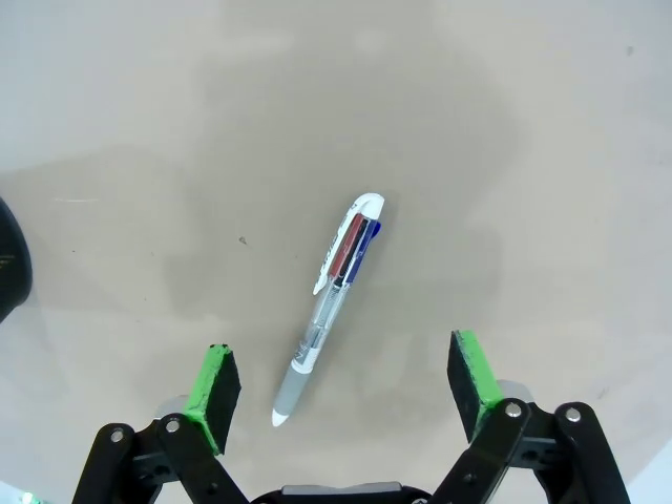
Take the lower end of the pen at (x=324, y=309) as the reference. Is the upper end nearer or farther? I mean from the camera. Nearer
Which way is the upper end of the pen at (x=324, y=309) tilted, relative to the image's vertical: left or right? Right
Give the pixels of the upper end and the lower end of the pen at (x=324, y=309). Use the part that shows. (x=371, y=191) and (x=277, y=427)
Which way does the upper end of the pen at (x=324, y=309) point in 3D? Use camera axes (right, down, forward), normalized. (0.32, -0.85, -0.41)
